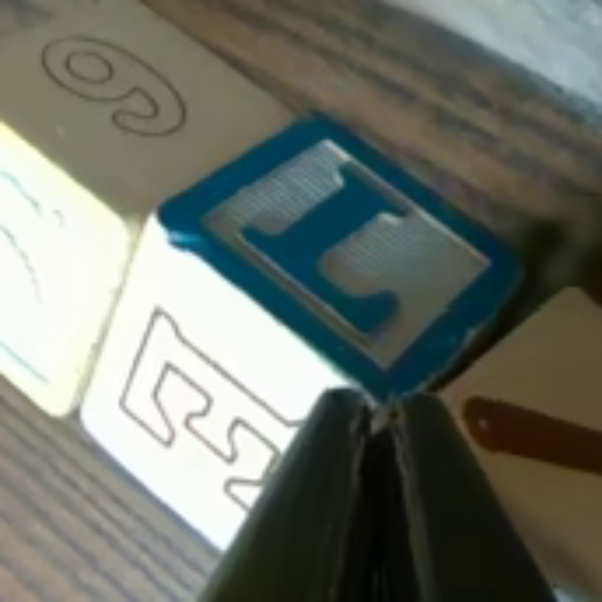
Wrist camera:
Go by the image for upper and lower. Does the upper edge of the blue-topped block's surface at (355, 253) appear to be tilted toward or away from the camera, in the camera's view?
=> Away.
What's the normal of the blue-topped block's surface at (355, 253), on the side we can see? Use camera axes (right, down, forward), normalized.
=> [0.31, -0.65, -0.69]
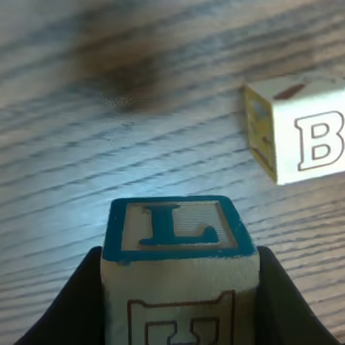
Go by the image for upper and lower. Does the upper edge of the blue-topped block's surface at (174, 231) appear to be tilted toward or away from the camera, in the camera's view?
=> Away.
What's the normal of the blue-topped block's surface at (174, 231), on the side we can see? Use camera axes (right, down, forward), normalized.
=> [-0.02, -0.94, -0.33]
